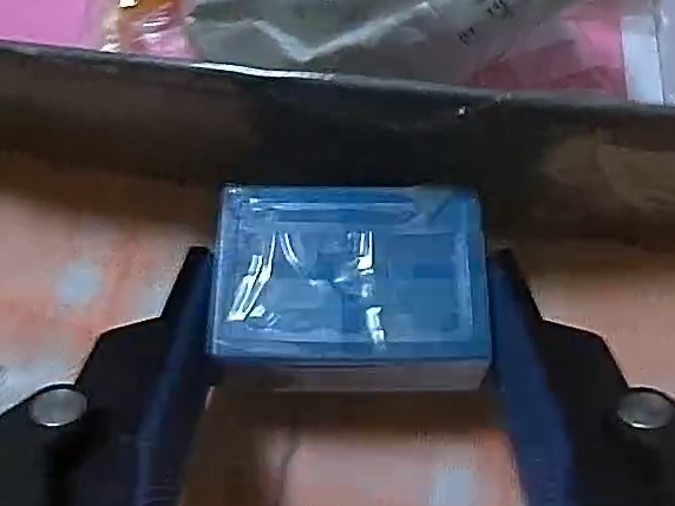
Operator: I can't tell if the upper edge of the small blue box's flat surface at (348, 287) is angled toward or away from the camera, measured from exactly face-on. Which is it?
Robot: Away
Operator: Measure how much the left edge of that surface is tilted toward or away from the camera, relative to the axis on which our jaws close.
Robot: Away by 3°
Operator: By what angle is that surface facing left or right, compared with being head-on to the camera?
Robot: Left by 3°
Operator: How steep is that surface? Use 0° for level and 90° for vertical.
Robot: 7°
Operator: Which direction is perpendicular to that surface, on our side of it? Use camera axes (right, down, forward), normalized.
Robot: (-0.06, -0.31, -0.95)
